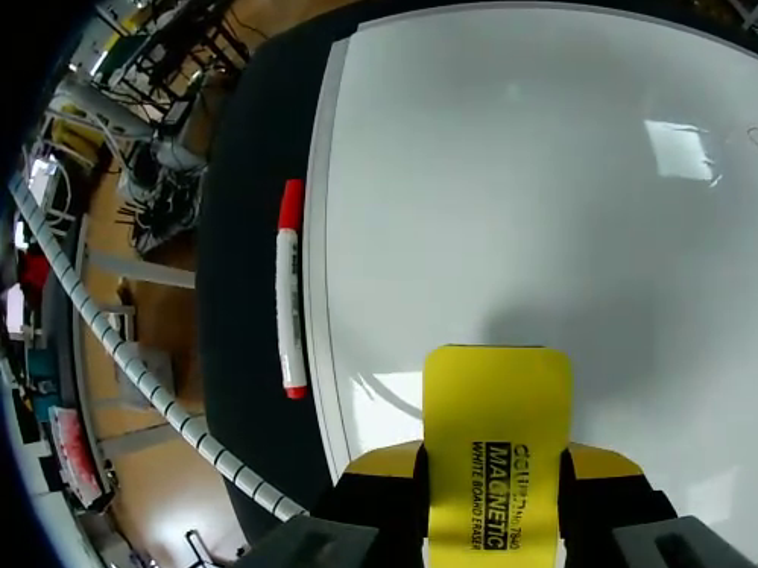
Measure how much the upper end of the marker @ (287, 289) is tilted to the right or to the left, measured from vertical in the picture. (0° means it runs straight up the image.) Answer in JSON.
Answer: {"direction": "left", "degrees": 1}
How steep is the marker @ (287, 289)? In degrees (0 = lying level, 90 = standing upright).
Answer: 1°
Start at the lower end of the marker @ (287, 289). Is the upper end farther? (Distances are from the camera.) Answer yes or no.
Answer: yes
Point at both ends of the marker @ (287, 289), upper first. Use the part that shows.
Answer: (293, 179) and (297, 398)
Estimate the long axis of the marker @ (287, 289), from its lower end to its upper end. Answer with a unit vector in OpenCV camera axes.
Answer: x=-0.07, y=-0.98, z=0.19
